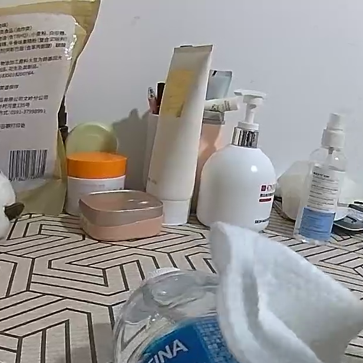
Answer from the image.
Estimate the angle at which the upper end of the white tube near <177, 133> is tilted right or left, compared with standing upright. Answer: 1° right
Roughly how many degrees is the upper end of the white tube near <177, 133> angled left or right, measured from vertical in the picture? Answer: 9° right
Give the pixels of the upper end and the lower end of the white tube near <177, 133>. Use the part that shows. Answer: <194, 43> and <165, 225>
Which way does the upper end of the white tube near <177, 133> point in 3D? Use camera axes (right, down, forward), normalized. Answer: [0.13, -0.99, -0.12]
